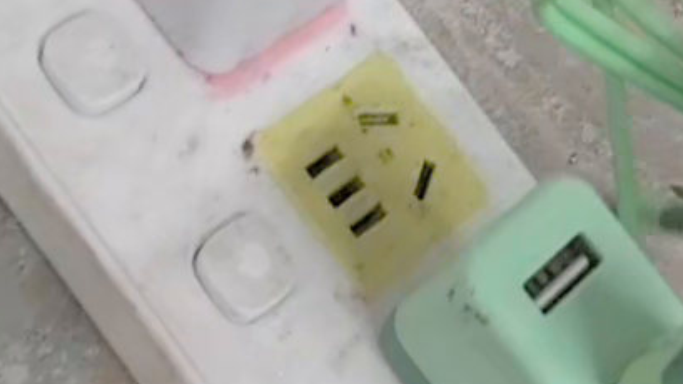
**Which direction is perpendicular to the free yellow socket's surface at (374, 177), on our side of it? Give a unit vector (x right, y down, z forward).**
(0.30, -0.37, -0.88)

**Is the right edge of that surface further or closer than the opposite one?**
further

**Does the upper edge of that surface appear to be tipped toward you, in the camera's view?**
no

